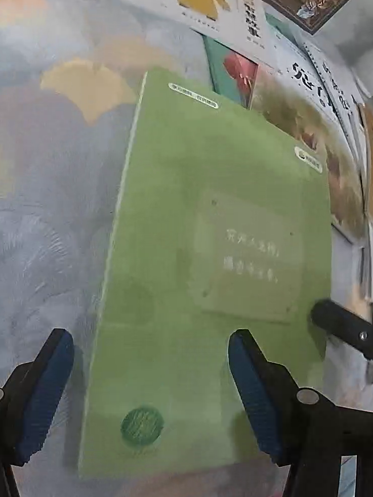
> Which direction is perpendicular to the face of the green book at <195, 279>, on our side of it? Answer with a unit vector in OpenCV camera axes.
(0.51, -0.18, -0.84)
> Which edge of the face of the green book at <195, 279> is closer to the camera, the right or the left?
Left.
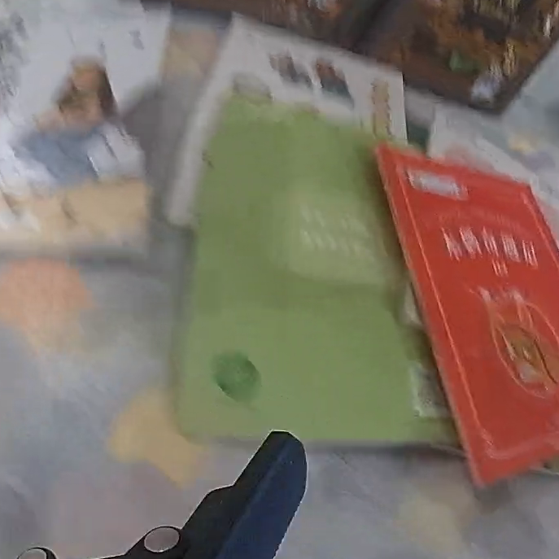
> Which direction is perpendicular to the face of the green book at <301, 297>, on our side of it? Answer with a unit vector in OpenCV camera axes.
(0.26, -0.49, -0.83)
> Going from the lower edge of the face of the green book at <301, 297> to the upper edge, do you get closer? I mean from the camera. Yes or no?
No.
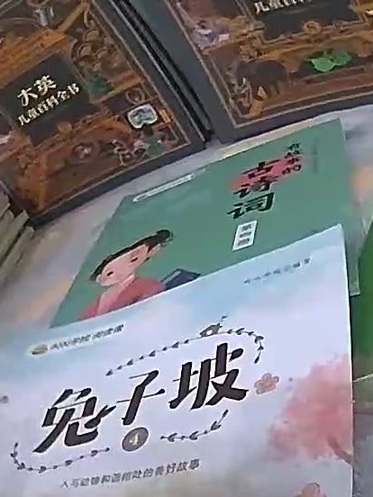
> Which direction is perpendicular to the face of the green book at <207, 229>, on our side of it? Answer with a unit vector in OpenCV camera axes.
(-0.49, -0.79, -0.38)
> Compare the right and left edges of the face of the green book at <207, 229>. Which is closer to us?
Right.
